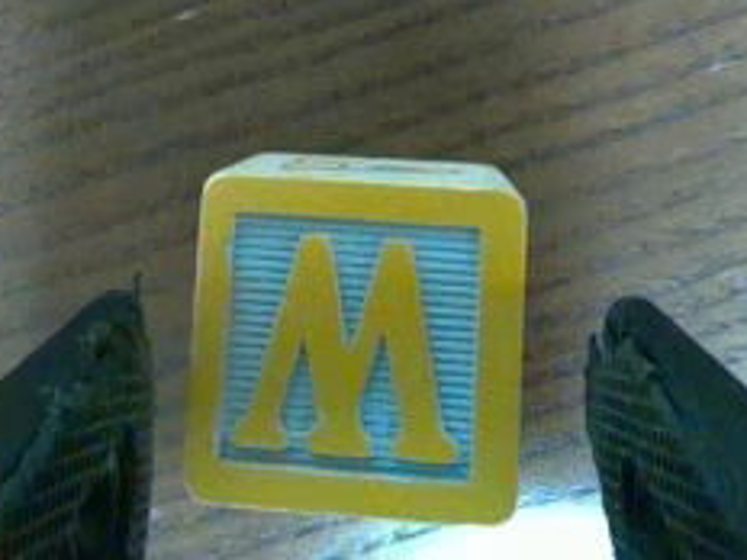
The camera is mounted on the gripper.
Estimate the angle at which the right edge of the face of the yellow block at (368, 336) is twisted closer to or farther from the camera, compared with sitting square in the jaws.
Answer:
6° closer
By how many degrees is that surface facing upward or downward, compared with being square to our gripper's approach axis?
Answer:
35° up
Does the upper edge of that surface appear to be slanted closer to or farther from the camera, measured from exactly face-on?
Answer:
Closer
